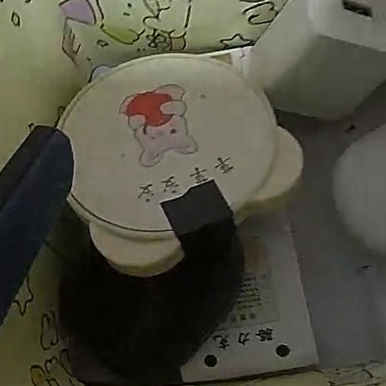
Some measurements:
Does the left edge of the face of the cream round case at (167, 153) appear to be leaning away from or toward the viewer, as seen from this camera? Away
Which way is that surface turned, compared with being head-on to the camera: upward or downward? Up
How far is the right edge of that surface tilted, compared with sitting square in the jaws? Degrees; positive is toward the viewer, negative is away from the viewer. 2
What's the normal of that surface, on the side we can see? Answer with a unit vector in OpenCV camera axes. [-0.13, -0.48, -0.87]
